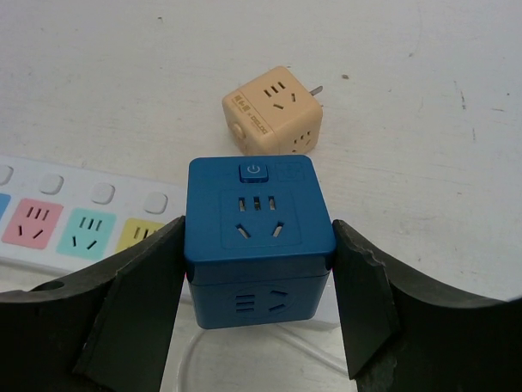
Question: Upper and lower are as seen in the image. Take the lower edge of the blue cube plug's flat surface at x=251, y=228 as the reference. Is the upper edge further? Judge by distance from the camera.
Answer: Yes

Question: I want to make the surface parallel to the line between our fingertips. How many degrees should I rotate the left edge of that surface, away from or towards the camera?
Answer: Turn it away from the camera by 4°

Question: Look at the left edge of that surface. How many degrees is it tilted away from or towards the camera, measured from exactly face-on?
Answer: Towards the camera by 1°

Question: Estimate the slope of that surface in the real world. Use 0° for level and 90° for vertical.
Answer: 21°

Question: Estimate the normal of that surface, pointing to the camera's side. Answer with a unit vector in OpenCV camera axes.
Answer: (0.04, -0.66, -0.75)

